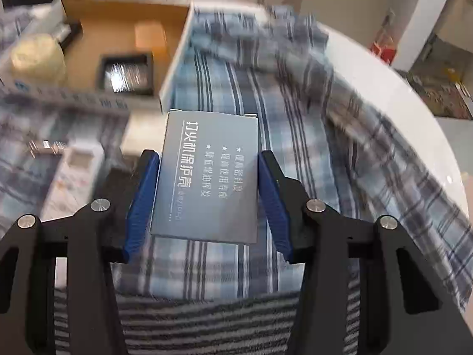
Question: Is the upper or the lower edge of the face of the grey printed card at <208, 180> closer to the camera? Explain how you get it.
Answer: Normal (right, down, forward): [0.11, -0.27, -0.96]
Result: lower

